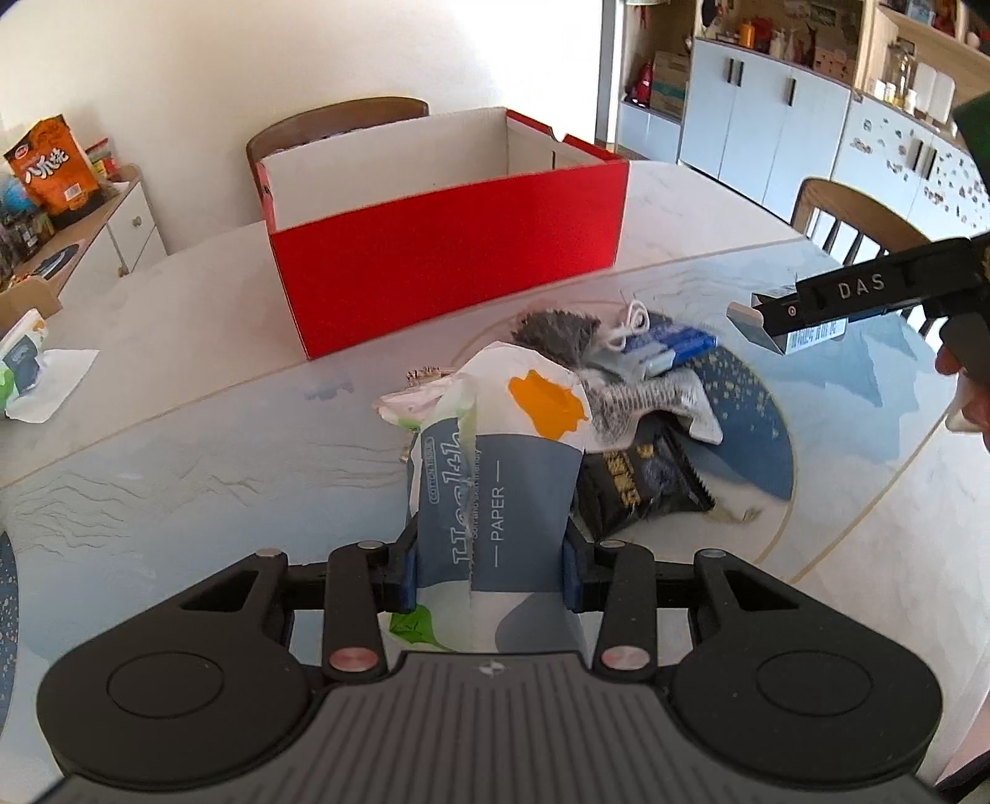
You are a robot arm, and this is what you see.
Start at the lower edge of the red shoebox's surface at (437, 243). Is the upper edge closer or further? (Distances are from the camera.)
Closer
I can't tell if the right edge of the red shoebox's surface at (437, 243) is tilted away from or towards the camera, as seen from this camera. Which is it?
Away
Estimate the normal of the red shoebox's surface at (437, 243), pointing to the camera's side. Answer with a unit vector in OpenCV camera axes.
x=0.45, y=0.69, z=-0.56
